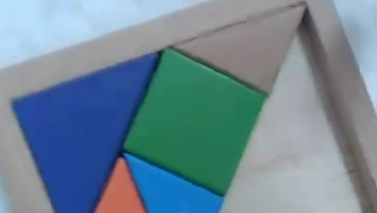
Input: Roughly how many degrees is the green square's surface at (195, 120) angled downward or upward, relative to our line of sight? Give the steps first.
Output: Normal (right, down, forward): [0.09, -0.20, -0.97]
Result: up by 10 deg
